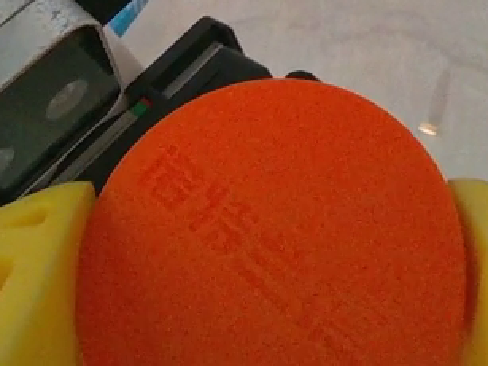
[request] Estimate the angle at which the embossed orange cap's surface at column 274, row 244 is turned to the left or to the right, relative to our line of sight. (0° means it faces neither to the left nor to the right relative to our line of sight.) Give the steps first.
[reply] Normal (right, down, forward): [-0.04, -0.22, -0.97]
Result: 0°
